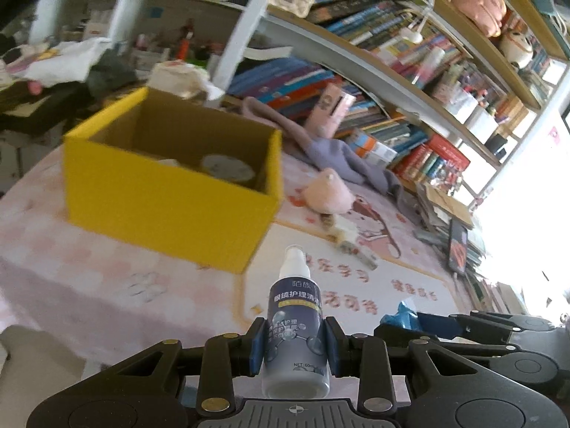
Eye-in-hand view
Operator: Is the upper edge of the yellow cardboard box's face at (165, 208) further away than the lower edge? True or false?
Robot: false
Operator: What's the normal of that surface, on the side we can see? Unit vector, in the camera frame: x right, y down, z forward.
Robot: (0.02, 0.61, -0.80)
